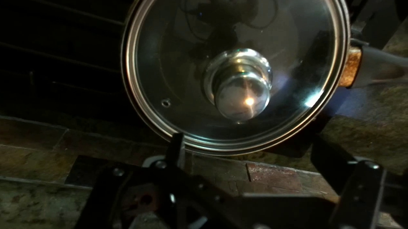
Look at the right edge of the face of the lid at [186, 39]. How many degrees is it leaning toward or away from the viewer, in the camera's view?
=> 0°
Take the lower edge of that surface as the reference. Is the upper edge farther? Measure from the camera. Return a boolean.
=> false
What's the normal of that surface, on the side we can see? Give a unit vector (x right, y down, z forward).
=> (0.06, 0.57, -0.82)
